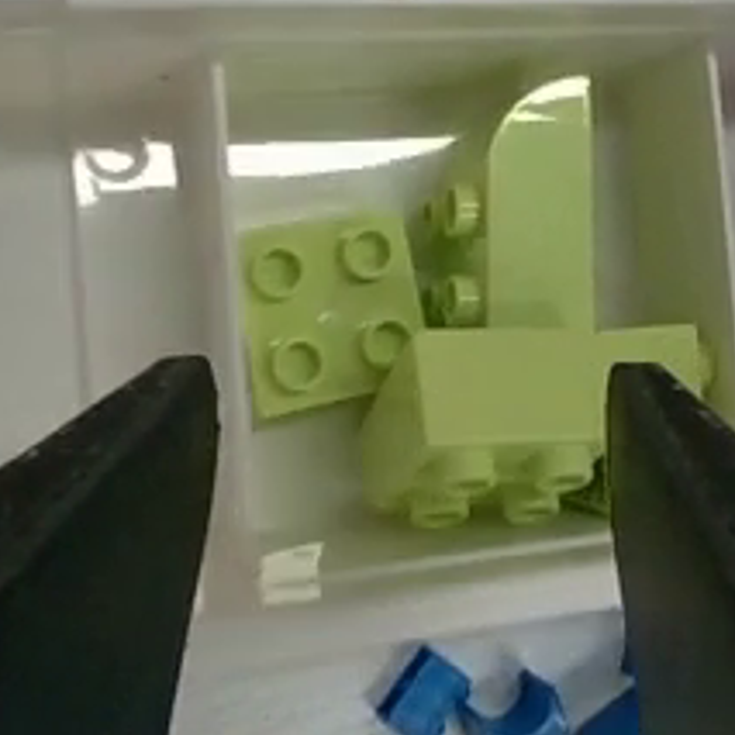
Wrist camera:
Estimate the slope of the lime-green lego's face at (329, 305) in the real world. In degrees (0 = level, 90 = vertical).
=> 2°
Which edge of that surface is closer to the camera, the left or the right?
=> left
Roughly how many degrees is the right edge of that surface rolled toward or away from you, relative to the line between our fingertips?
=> away by 17°
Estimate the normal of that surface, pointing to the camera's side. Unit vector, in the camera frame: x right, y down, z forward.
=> x=0.21, y=0.03, z=-0.98
